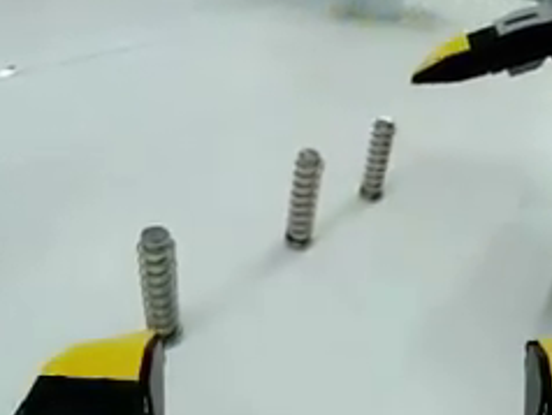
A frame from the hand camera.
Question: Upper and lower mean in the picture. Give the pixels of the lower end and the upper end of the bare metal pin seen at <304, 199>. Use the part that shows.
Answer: <297, 249> and <310, 149>

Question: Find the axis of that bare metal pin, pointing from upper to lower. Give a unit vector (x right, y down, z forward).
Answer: (-0.09, 0.82, 0.57)

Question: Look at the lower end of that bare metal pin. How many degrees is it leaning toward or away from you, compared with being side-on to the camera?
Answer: Away by 33 degrees.

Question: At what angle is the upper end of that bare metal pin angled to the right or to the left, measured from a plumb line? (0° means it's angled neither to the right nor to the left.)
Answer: Right by 1 degree.

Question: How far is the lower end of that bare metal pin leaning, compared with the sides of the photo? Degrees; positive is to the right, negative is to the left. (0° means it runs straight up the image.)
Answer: -8

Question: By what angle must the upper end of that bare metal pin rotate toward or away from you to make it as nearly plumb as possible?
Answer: 0 degrees.

